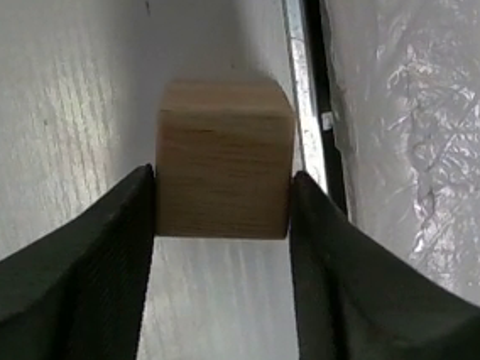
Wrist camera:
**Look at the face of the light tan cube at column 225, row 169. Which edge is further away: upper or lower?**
lower

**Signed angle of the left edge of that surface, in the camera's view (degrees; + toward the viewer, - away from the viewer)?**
-3

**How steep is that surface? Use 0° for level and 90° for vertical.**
3°

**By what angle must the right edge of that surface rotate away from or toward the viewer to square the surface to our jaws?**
turn it away from the viewer by 1°

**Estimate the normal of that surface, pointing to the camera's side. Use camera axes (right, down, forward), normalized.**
(-0.03, 0.32, -0.95)

